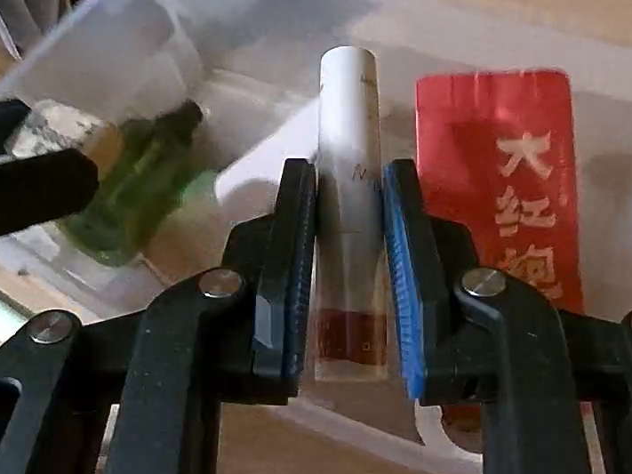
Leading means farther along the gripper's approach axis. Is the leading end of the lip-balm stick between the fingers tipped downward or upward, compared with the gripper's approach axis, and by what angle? up by 38°
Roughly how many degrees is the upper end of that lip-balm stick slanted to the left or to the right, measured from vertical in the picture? left by 1°
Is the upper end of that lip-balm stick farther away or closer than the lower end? farther away
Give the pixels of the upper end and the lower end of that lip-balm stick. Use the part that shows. (346,46) and (355,381)
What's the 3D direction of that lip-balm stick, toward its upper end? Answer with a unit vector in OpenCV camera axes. [0.00, -0.96, 0.28]
